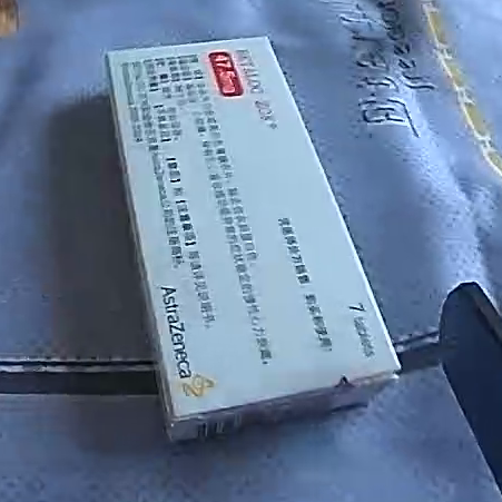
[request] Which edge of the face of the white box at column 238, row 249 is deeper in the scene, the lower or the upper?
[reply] Upper.
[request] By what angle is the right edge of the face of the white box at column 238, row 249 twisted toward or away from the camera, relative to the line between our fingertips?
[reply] Away by 1 deg.
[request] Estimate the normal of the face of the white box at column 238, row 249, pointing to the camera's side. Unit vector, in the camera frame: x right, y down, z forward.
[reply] x=0.07, y=-0.56, z=-0.82
